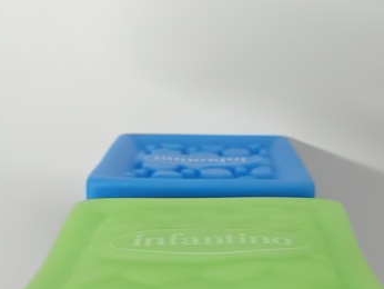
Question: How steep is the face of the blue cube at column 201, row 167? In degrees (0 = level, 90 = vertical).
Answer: 88 degrees

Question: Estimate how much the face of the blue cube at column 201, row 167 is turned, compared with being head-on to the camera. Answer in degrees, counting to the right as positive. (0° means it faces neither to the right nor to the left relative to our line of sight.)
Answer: 2

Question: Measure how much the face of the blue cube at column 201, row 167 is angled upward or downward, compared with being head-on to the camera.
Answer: up by 74 degrees

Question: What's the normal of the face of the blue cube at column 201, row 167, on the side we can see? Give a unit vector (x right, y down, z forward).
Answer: (0.01, -0.97, -0.23)

